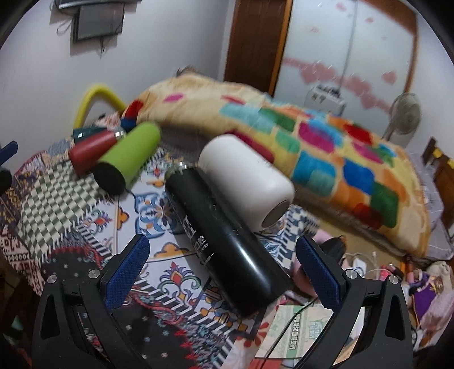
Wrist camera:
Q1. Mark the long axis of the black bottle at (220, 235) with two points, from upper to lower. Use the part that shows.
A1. (175, 164) and (268, 304)

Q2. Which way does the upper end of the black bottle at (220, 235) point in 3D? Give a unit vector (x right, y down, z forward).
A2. (-0.52, -0.63, 0.57)

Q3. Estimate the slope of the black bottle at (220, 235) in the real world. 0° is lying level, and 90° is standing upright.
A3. 1 degree

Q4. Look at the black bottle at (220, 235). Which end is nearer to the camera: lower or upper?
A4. Lower

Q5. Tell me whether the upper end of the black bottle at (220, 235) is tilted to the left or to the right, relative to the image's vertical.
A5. Left

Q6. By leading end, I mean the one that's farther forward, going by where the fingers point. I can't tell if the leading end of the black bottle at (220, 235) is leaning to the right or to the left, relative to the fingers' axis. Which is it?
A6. Left

